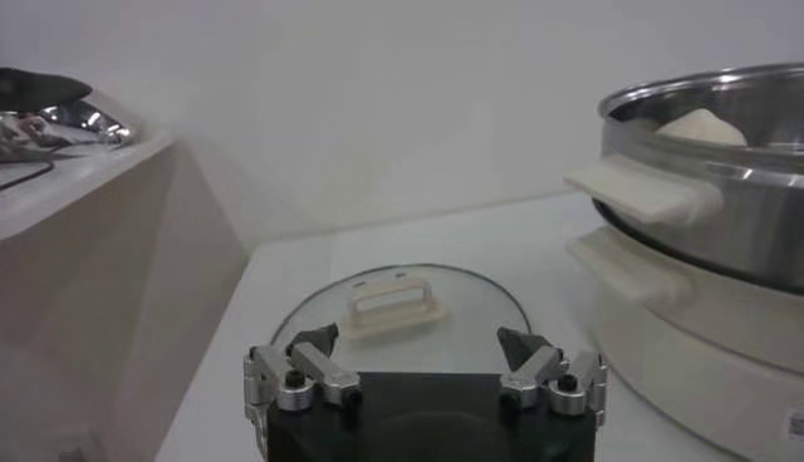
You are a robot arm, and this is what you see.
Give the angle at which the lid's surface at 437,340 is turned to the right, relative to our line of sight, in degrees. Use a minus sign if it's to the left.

-6

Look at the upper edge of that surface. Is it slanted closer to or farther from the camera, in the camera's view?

Farther.

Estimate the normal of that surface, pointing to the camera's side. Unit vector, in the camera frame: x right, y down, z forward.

[-0.12, -0.87, -0.48]

